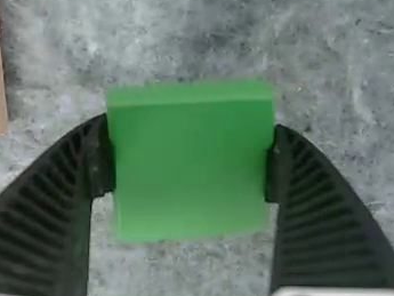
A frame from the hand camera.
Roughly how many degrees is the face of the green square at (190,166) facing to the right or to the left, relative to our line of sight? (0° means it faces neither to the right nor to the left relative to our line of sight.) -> 5 deg right
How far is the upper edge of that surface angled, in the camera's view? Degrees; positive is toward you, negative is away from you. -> 32
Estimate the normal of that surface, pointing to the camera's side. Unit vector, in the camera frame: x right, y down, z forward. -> x=0.09, y=0.50, z=-0.86
